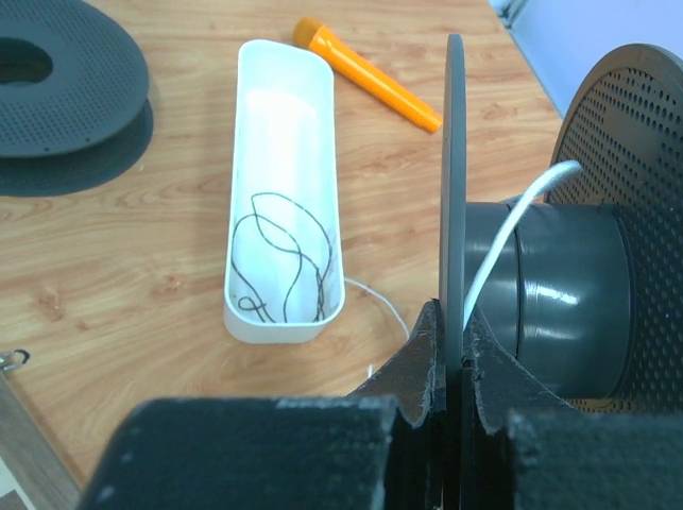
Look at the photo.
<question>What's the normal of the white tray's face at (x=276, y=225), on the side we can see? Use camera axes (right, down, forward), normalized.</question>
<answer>[0.24, -0.43, -0.87]</answer>
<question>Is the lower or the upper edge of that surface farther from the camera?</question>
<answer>the upper edge</answer>
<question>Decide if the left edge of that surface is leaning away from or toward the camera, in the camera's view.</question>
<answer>toward the camera</answer>
